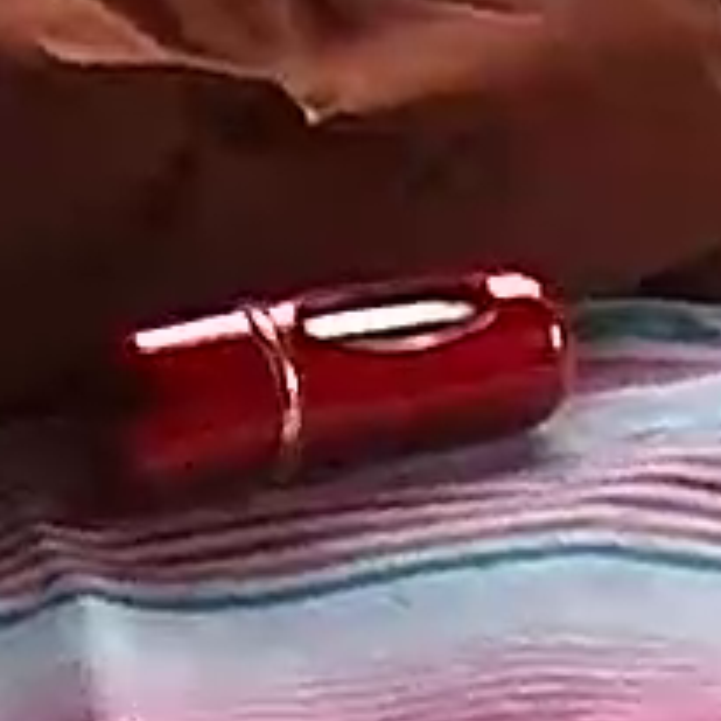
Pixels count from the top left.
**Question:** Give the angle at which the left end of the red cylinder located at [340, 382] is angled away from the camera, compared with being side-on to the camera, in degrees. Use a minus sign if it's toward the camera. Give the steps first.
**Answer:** Ends: left [109, 417]; right [573, 356]
Axis, right to left (right, down, forward): [-0.86, 0.11, -0.49]
Result: -29

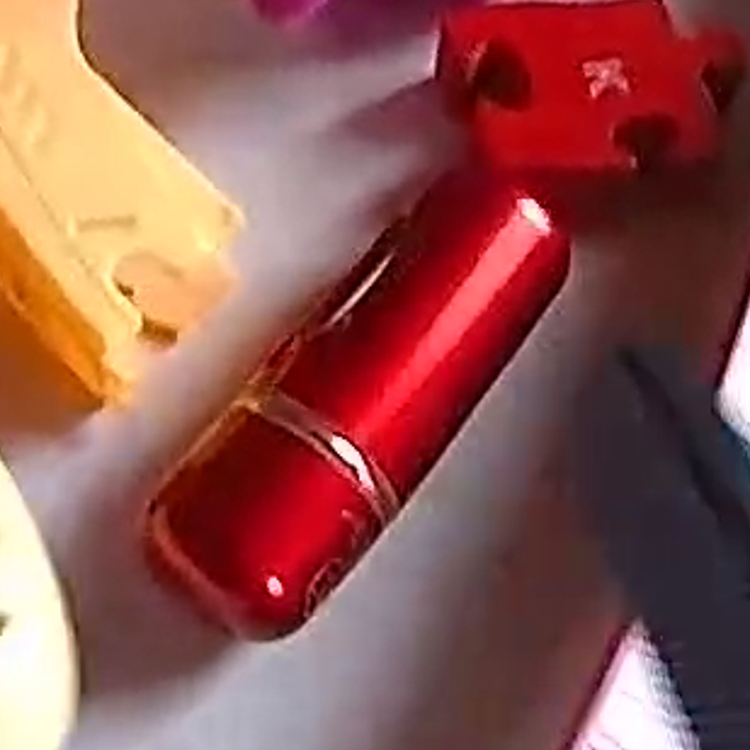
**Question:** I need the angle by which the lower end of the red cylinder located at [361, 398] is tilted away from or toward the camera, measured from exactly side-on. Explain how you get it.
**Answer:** Ends: lower [192, 605]; upper [522, 183]
Axis, upper to lower (right, down, forward): [-0.54, 0.71, -0.45]
Result: Toward the camera by 26 deg.

